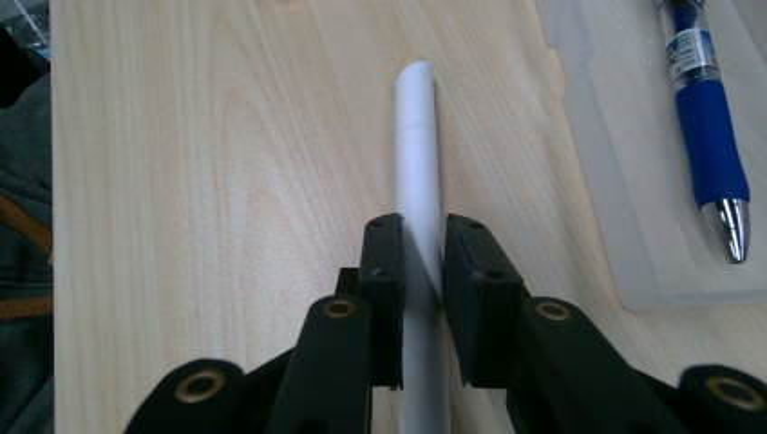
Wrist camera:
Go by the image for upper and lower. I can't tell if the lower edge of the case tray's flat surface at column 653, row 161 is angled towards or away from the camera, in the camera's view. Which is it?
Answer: Towards the camera.
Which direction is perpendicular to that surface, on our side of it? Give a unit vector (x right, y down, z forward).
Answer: (-0.08, -0.35, -0.93)
